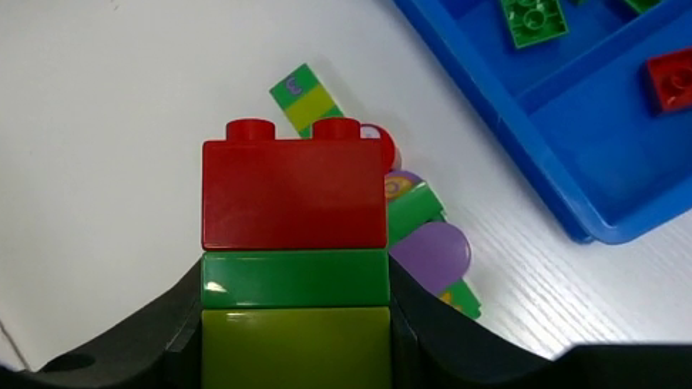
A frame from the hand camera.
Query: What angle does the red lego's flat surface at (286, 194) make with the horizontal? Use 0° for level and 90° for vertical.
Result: 17°
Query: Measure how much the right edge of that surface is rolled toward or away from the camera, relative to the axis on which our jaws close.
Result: 0°
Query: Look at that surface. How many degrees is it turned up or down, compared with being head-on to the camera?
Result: up by 7°
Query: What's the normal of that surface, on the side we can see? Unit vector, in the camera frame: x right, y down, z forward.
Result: [0.07, -0.13, -0.99]
